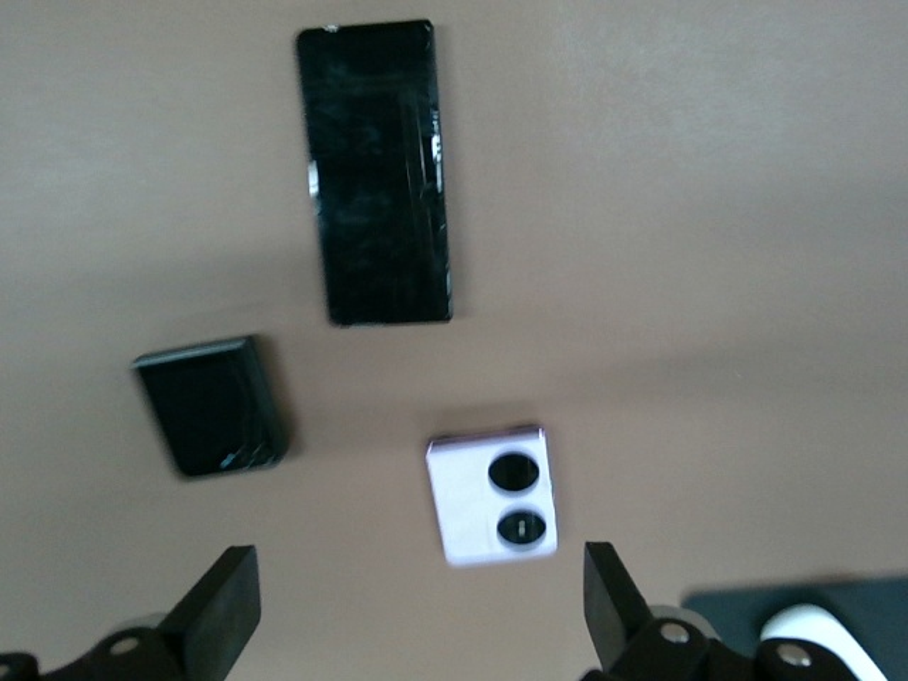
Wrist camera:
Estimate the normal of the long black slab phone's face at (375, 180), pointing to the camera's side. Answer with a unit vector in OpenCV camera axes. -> (-0.02, 0.29, -0.96)
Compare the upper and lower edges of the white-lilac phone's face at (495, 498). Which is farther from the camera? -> Lower.
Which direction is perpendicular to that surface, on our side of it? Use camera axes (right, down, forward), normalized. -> (-0.05, 0.23, -0.97)
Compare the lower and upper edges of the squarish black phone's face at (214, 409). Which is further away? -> Lower.
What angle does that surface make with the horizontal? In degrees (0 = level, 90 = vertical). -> 1°.
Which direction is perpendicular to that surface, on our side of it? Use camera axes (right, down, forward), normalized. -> (0.00, 0.27, -0.96)
